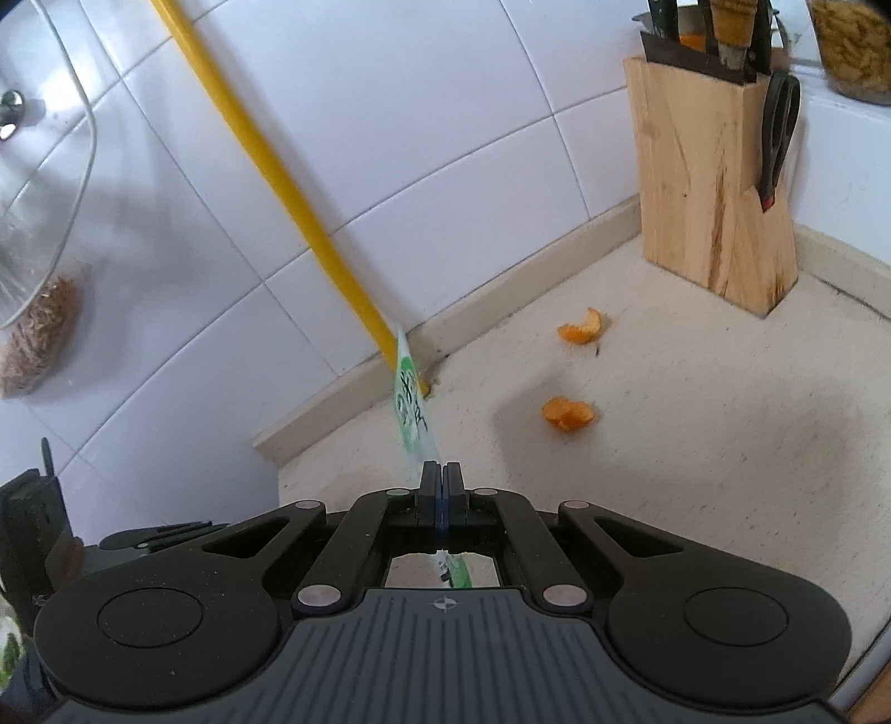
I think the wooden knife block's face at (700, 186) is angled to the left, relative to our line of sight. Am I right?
yes
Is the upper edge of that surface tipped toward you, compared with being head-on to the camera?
yes
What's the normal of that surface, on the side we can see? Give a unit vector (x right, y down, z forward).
[-0.81, 0.58, -0.07]
